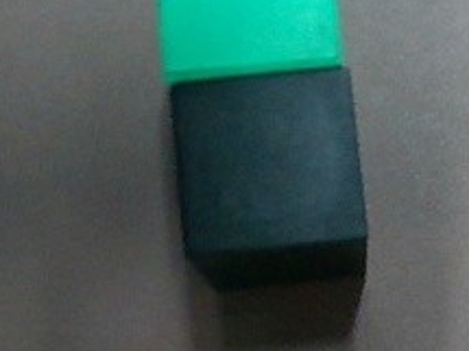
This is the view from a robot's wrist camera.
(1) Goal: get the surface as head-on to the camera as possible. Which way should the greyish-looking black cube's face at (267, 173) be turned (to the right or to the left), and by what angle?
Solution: Turn it 5° to the right
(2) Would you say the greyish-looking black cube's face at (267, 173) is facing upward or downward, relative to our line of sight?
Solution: Upward
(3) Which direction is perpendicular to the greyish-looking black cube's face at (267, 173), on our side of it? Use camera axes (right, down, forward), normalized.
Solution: (-0.12, -0.32, -0.94)
